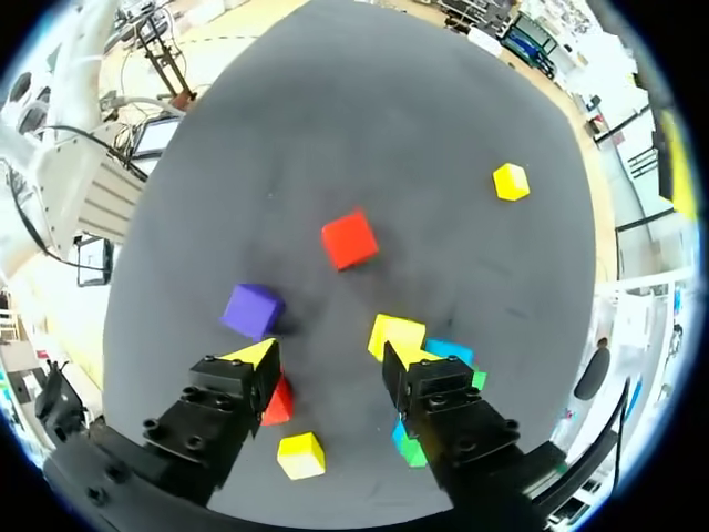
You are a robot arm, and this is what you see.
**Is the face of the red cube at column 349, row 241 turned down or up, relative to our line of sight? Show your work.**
Normal (right, down, forward): [0.15, -0.10, -0.98]
Result: up

